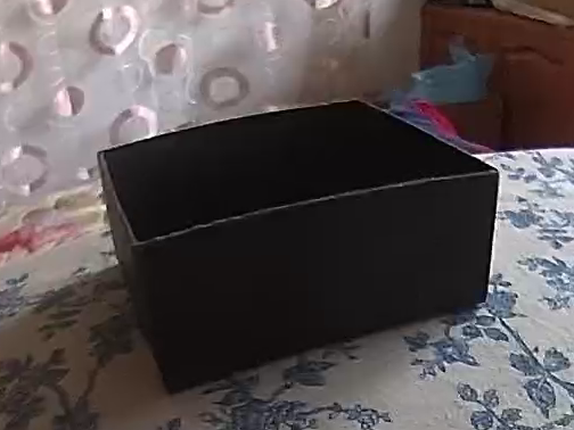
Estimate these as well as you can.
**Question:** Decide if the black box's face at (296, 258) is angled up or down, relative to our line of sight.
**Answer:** down

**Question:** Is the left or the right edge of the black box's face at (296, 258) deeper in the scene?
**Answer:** right

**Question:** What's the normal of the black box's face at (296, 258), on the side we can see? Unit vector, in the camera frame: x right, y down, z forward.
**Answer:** x=0.33, y=0.34, z=-0.88

